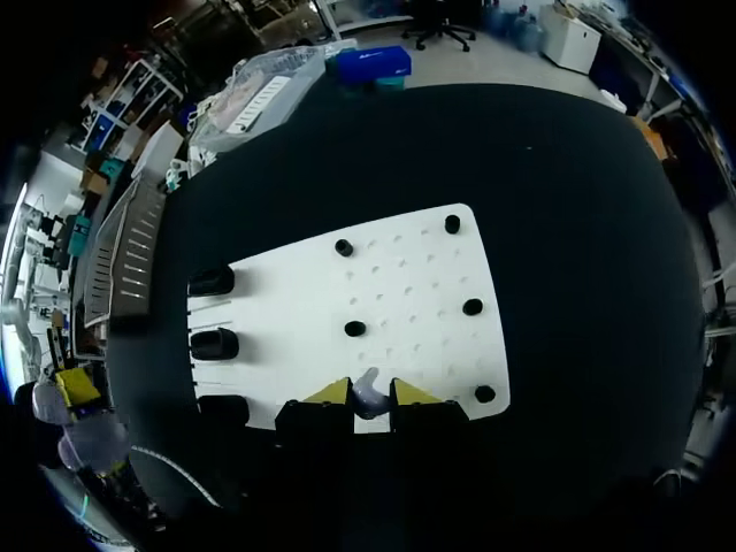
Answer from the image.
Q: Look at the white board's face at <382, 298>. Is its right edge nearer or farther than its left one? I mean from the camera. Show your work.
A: Normal (right, down, forward): x=-0.24, y=-0.21, z=-0.95
Result: Nearer
